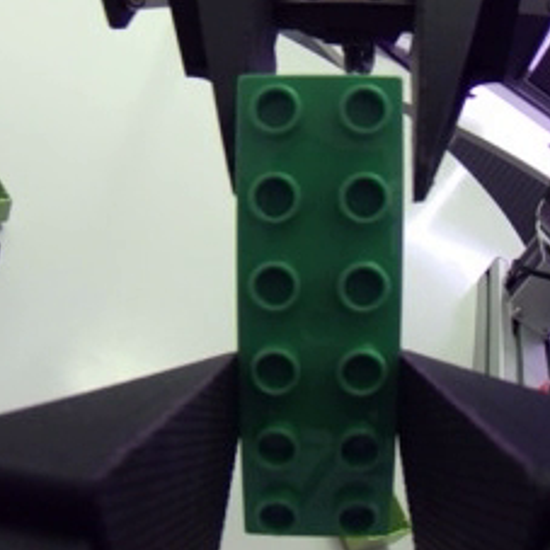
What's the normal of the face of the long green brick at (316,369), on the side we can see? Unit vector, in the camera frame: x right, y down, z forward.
[-0.09, 0.08, -0.99]
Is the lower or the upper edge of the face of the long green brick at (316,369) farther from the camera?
The lower edge
